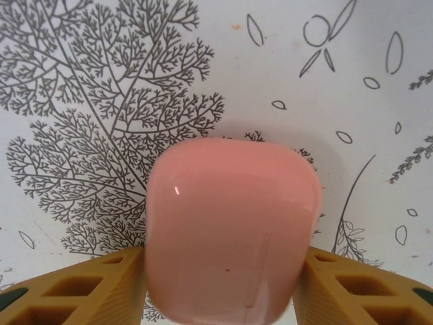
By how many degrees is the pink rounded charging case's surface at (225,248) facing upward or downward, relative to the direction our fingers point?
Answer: 4° up
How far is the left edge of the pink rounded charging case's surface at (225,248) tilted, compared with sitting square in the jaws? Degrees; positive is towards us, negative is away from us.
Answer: 0
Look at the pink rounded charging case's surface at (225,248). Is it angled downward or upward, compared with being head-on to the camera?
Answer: Down
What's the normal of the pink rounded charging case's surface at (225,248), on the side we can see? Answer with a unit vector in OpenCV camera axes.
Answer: [0.00, 0.37, -0.93]
